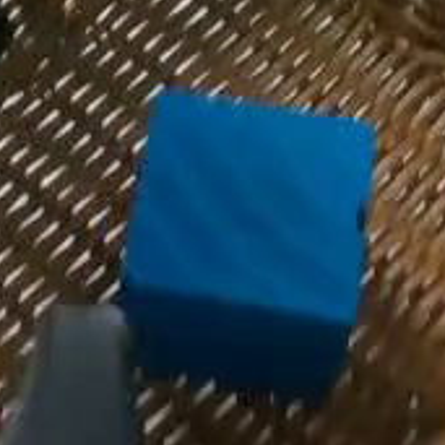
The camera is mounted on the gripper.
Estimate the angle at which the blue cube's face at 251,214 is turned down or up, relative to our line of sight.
Up by 27 degrees

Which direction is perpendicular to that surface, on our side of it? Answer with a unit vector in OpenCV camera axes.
[0.07, -0.44, -0.89]

